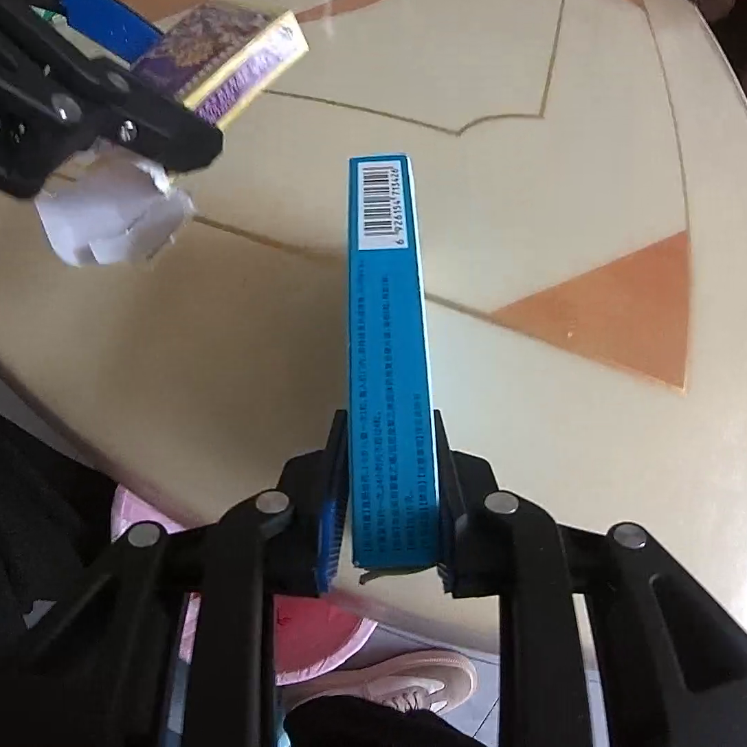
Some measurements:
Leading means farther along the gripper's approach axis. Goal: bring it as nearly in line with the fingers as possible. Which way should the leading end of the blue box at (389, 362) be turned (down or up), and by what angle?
Turn it 50 degrees down
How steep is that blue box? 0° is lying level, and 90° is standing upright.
2 degrees
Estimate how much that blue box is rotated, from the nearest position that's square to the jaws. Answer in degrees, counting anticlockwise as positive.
3
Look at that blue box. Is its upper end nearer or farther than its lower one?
Farther
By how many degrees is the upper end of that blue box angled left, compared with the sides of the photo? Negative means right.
3
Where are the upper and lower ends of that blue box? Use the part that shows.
(379, 155) and (398, 568)
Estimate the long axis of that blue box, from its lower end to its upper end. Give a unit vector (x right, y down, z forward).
[-0.03, -0.95, 0.31]
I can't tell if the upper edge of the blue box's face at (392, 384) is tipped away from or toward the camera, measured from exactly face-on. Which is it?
Away from the camera
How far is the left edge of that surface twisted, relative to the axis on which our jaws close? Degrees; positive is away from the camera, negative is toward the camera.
3
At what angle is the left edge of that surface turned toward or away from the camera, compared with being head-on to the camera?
2 degrees away from the camera
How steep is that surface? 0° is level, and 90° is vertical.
4 degrees
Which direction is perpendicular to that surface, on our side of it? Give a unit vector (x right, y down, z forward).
[-0.08, -0.31, -0.95]
